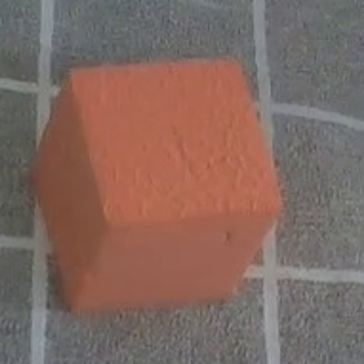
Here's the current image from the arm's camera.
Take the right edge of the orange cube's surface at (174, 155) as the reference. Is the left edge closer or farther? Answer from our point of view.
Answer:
Closer
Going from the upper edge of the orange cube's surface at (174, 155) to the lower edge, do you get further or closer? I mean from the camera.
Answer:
Closer
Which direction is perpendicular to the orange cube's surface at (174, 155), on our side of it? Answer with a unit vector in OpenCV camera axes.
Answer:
[0.29, -0.50, -0.82]
